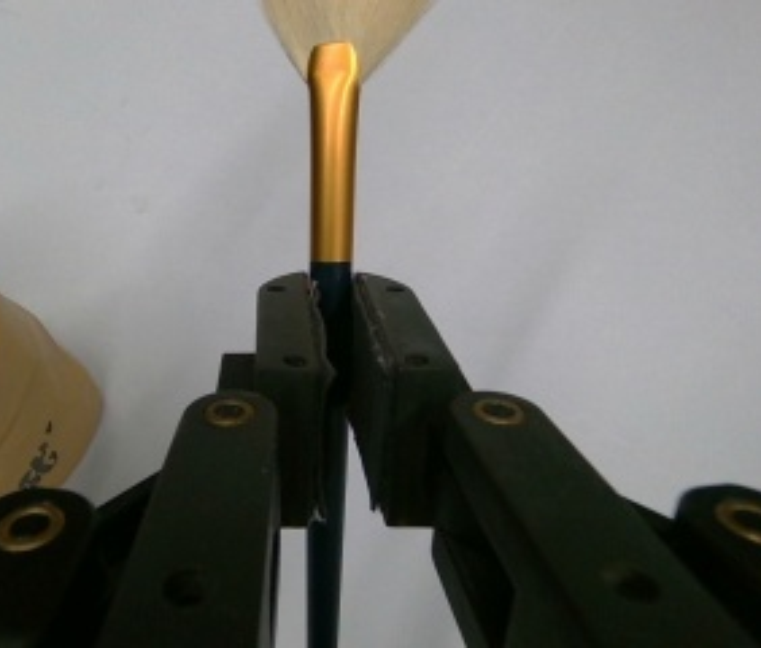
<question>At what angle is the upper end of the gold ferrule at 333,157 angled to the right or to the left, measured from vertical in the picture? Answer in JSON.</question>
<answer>{"direction": "right", "degrees": 1}</answer>
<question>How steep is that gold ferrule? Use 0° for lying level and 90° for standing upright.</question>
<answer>33 degrees</answer>
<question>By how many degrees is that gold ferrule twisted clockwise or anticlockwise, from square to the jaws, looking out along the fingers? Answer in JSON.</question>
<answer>{"direction": "none", "degrees": 0}</answer>
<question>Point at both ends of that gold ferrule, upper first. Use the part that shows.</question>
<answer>335,44 and 331,260</answer>
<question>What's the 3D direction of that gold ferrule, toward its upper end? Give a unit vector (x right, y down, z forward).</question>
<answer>(0.04, -0.97, -0.23)</answer>
